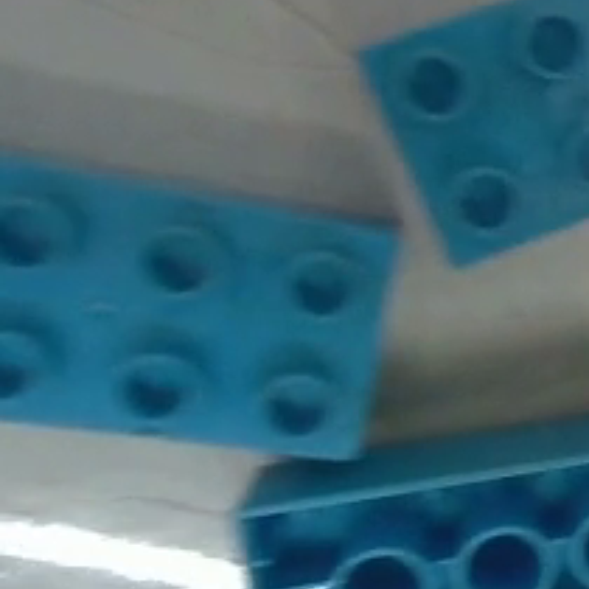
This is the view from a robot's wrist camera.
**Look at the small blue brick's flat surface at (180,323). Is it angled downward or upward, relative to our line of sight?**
Downward

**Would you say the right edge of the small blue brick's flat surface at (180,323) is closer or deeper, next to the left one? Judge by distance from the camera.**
Closer

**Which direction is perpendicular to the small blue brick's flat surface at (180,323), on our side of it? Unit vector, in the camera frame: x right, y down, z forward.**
[-0.11, 0.16, -0.98]

